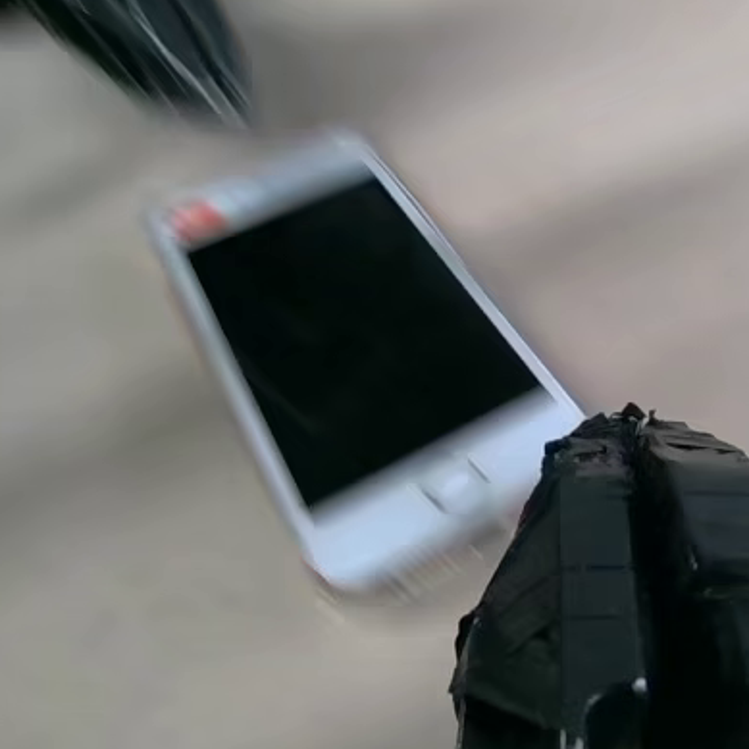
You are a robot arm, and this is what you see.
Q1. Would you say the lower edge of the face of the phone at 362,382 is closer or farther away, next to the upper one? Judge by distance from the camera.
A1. Closer.

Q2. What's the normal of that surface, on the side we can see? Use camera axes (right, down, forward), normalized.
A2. x=-0.19, y=-0.55, z=-0.81

